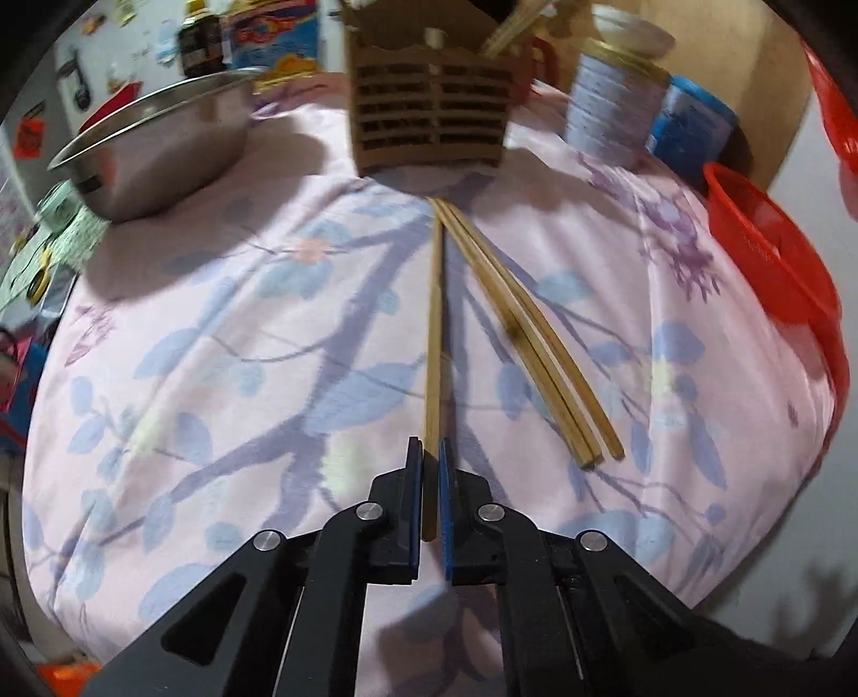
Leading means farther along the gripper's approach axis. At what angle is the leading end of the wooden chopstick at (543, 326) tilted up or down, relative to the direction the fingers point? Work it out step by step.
Ends: upper (448, 203); lower (623, 459)
Axis, lower to upper (right, down, forward): (-0.37, -0.78, 0.50)
Fingers: (-0.01, -0.22, 0.98)
Result: 45° up
